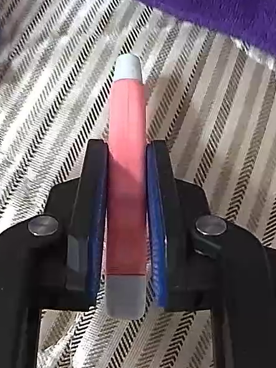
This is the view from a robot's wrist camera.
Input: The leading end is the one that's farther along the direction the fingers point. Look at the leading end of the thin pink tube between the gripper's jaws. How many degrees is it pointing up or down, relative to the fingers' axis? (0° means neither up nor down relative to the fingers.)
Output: Up by 39°.
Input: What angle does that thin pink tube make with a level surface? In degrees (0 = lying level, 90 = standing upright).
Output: 4°.
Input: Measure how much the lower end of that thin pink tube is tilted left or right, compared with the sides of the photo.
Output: 0°.
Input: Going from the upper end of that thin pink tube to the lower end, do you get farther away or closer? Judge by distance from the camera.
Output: Closer.
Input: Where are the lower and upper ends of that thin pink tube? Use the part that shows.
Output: (x=126, y=318) and (x=128, y=53)
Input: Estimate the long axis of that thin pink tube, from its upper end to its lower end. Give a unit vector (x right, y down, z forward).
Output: x=0.01, y=0.96, z=-0.28
